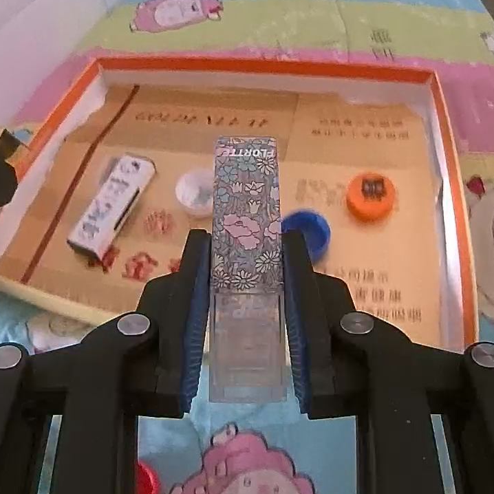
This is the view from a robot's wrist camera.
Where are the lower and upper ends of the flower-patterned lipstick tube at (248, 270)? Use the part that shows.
(248, 403) and (248, 136)

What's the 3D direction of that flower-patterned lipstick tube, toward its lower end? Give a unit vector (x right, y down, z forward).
x=0.00, y=0.95, z=-0.30

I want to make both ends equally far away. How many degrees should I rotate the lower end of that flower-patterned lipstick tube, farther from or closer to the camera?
turn it 16° farther from the camera

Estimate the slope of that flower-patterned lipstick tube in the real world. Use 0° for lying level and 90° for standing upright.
15°

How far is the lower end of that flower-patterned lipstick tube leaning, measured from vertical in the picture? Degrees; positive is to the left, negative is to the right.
0

